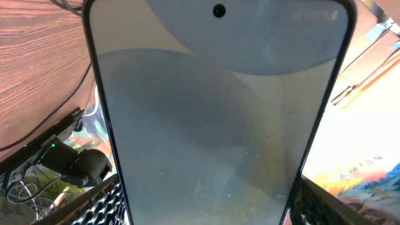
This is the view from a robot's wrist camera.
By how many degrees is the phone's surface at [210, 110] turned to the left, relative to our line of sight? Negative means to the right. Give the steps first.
Normal (right, down, forward): x=-0.05, y=0.43, z=-0.90
Result: 0
